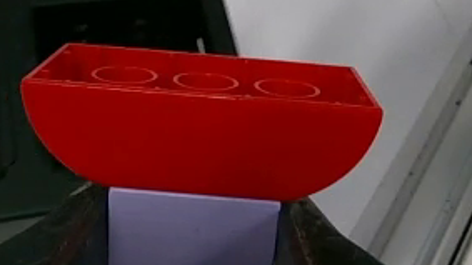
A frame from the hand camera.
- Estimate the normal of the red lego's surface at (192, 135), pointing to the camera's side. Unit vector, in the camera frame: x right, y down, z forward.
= (-0.02, 0.51, -0.86)
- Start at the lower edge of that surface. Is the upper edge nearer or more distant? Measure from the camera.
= Nearer
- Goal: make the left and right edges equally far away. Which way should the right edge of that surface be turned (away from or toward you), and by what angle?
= Turn it 5 deg away from me
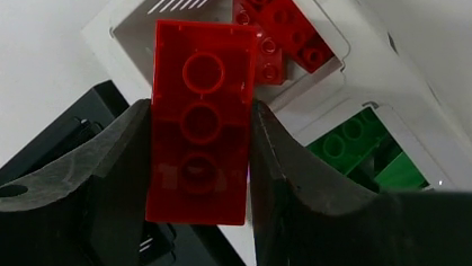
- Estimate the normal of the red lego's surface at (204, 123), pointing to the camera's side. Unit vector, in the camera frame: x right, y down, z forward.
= (0.04, 0.20, -0.98)
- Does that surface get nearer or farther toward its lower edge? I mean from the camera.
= Farther
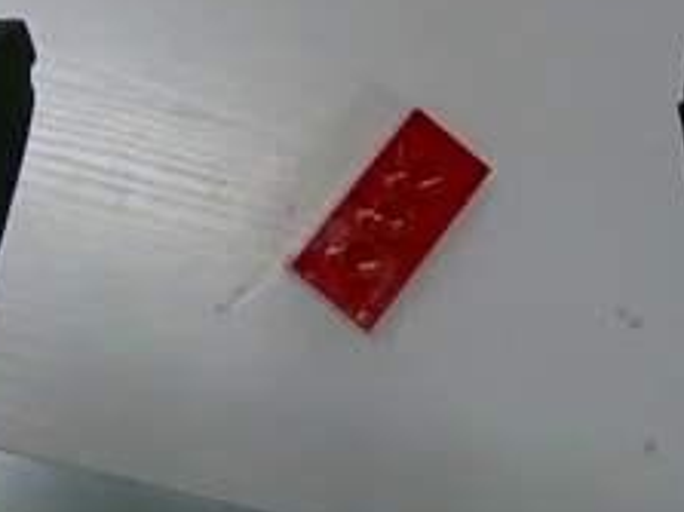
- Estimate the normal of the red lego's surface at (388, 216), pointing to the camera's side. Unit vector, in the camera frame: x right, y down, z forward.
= (0.21, 0.04, -0.98)
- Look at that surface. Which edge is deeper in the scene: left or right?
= The right edge
